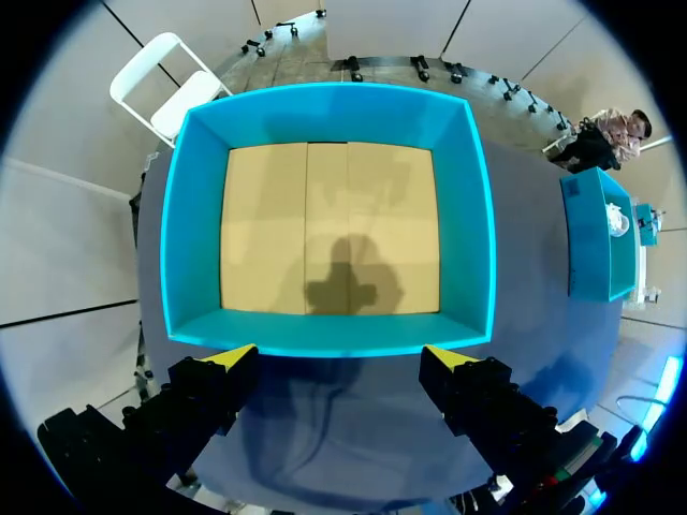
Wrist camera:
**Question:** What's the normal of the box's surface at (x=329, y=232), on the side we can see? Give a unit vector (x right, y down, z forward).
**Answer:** [0.01, -0.02, -1.00]

